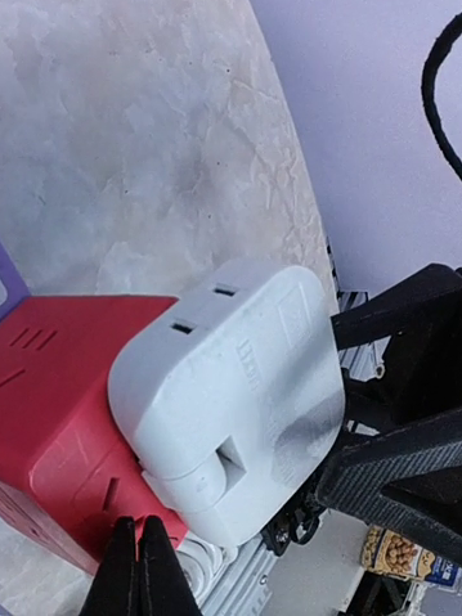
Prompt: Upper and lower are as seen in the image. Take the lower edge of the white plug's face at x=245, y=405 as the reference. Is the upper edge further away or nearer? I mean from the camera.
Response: Nearer.

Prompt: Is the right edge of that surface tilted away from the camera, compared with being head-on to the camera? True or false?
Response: True.

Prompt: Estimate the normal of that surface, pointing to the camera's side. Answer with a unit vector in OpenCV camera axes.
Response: x=0.68, y=0.20, z=-0.71

